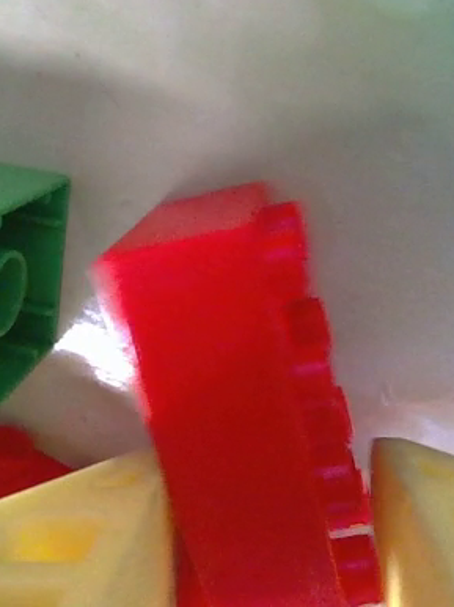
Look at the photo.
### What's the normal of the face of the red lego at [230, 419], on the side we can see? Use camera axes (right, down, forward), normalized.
(-0.08, 0.36, -0.93)

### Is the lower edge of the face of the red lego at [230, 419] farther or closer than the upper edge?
farther

